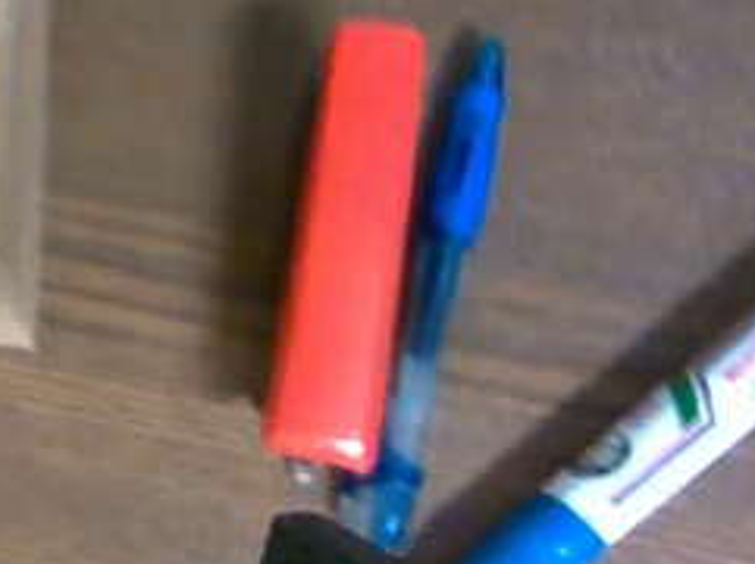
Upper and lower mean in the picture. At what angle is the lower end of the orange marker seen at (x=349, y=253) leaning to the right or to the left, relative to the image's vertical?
left by 8°
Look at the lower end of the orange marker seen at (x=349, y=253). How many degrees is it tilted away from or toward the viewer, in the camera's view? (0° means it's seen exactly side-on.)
toward by 7°
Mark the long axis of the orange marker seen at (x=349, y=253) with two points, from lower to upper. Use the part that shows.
(x=315, y=484) and (x=383, y=21)
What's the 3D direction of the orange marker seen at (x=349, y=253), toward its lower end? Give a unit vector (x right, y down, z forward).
(-0.14, 0.98, -0.10)
